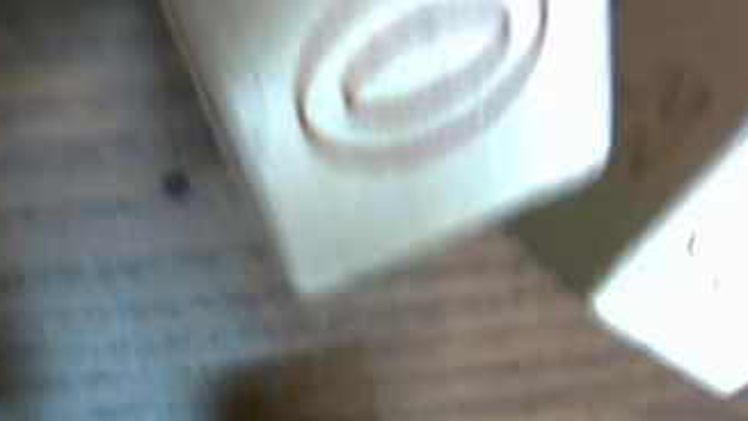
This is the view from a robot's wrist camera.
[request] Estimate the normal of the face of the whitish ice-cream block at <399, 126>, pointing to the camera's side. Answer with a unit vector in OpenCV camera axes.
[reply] (0.36, 0.44, -0.83)
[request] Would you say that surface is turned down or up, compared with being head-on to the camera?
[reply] down
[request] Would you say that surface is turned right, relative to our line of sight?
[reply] yes
